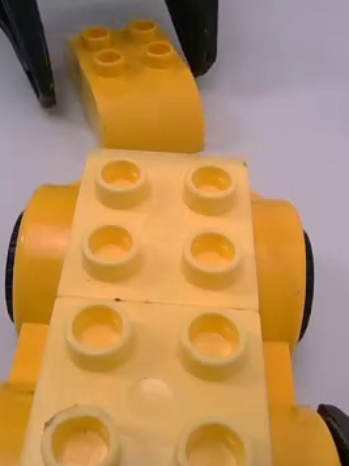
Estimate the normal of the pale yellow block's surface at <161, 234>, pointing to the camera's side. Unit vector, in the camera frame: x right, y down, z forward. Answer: x=0.10, y=-0.62, z=-0.78
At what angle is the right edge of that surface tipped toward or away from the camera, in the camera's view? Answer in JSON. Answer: {"direction": "away", "degrees": 6}
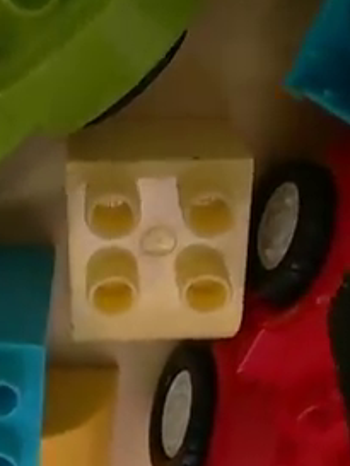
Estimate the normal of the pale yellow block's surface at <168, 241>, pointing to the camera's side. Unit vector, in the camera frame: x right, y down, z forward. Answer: x=0.11, y=0.51, z=-0.85
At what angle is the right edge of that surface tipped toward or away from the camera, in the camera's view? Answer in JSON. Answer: {"direction": "away", "degrees": 7}
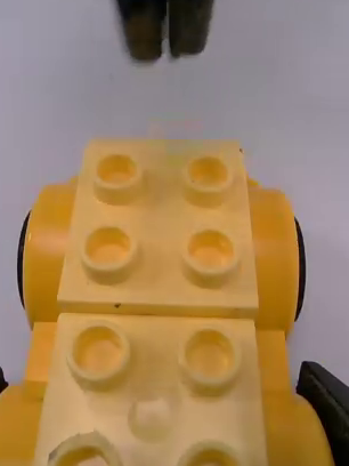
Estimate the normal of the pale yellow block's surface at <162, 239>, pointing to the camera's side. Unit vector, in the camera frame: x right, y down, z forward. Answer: x=0.03, y=-0.50, z=-0.87
